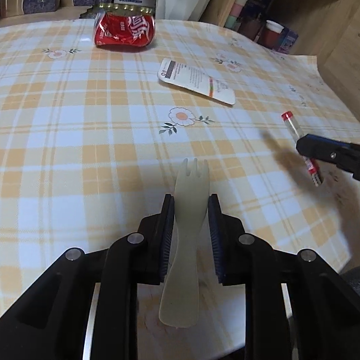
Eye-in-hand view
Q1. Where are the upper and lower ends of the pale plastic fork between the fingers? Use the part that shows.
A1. column 194, row 158 and column 177, row 327

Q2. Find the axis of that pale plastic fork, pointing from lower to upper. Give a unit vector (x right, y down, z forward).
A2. x=0.12, y=-0.90, z=0.42

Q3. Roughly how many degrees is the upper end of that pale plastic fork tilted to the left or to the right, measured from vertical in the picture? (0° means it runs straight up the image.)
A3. right by 6°

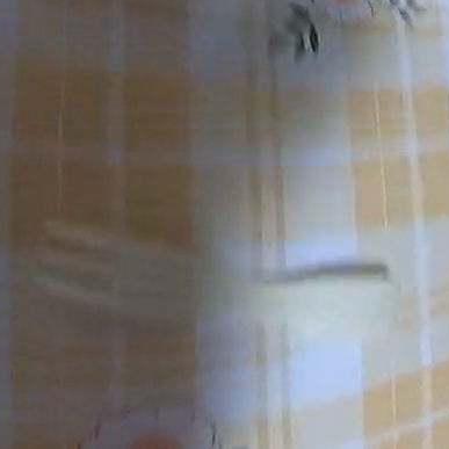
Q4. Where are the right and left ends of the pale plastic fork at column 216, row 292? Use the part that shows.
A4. column 398, row 298 and column 36, row 262

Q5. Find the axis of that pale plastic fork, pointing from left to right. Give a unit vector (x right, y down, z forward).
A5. x=0.84, y=0.14, z=0.53

